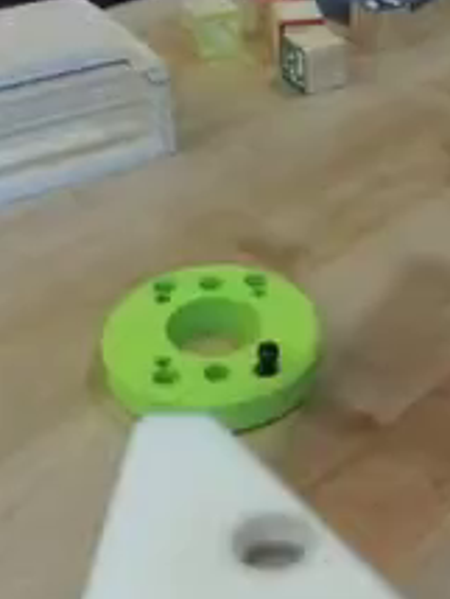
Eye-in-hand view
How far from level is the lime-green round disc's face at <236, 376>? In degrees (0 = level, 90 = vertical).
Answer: 1°
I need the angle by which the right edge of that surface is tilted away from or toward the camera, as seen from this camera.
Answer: Toward by 4°
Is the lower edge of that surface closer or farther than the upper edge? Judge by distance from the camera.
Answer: Closer
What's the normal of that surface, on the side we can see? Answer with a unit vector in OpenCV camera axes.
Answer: [-0.05, -0.77, -0.63]
